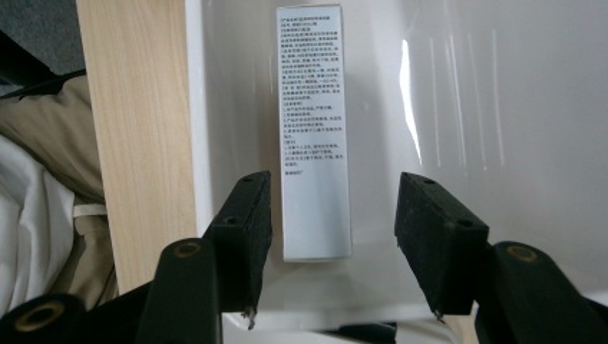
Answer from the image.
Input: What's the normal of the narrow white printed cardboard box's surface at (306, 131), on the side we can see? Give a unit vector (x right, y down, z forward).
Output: x=-0.06, y=-0.05, z=-1.00
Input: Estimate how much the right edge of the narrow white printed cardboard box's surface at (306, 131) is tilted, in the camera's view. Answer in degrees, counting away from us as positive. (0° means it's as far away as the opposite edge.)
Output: -3
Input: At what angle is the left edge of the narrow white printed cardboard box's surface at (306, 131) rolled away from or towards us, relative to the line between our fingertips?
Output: 4° away from us
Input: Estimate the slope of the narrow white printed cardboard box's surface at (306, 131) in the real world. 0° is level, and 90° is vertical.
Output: 1°
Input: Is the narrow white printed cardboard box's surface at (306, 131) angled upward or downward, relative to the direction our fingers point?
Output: upward
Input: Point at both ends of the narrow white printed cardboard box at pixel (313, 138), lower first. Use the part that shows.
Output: (319, 260) and (306, 6)
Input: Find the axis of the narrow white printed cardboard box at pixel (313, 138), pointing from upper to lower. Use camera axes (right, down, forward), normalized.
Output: x=0.05, y=1.00, z=-0.05
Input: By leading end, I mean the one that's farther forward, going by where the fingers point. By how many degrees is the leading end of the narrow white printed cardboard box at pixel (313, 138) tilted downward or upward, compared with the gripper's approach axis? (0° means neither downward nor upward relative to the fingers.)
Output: 69° upward
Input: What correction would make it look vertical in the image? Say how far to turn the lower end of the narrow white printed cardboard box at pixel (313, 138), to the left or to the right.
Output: turn it 3° to the left
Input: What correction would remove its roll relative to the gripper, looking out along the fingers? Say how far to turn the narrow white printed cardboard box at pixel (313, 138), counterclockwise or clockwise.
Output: turn it 3° clockwise
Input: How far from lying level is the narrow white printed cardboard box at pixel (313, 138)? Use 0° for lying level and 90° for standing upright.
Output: 1°
